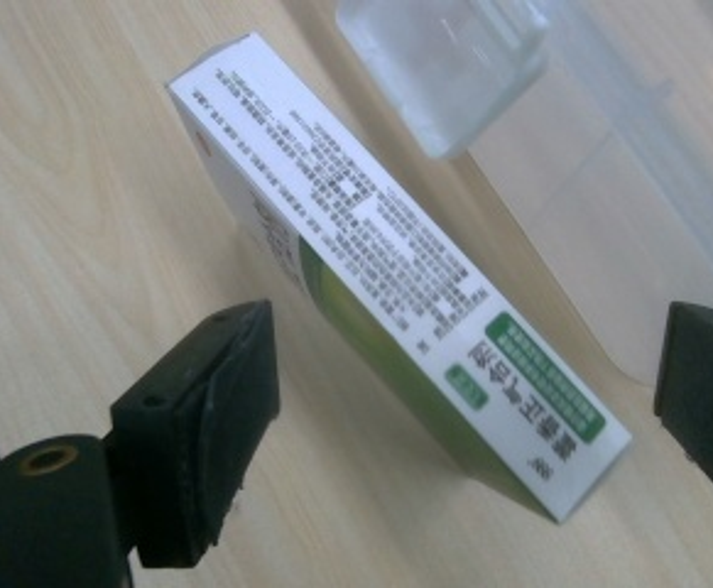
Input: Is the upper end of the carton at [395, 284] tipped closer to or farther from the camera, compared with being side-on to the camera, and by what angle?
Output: Farther by 5 degrees
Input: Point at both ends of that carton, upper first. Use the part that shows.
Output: [197, 57] and [585, 503]
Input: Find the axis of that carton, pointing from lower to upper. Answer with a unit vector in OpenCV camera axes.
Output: (-0.65, -0.75, 0.10)
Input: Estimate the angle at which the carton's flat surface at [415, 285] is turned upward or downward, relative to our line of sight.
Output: Up by 12 degrees
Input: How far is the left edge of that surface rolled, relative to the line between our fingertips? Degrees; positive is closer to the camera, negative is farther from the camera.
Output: 7
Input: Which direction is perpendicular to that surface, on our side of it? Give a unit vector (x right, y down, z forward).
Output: (0.02, -0.19, -0.98)
